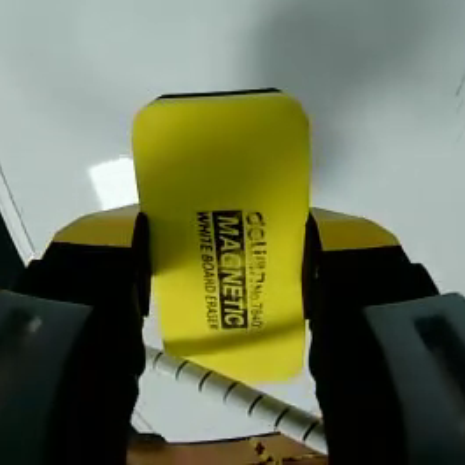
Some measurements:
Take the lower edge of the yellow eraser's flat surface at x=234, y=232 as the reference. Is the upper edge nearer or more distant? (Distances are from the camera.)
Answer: nearer
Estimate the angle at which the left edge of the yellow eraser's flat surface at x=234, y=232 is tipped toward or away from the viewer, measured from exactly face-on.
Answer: 0°
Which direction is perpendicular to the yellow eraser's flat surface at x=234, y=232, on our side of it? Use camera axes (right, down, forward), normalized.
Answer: [-0.01, 0.41, -0.91]
